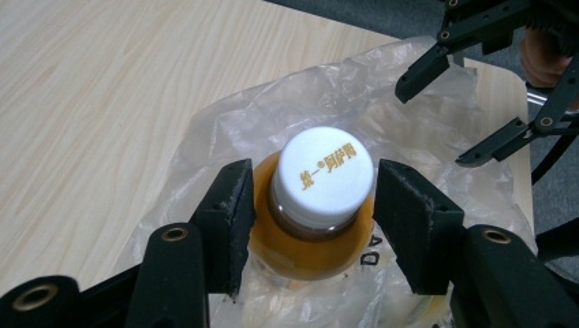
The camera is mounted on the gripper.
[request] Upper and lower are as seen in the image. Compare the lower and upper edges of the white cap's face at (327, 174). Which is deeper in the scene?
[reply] upper
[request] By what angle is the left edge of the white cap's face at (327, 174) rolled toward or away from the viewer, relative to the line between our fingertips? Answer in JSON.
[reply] {"direction": "toward", "degrees": 3}
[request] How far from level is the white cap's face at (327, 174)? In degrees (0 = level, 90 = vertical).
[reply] 3 degrees
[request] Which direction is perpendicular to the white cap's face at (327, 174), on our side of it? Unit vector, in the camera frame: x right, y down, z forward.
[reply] (0.05, -0.36, -0.93)
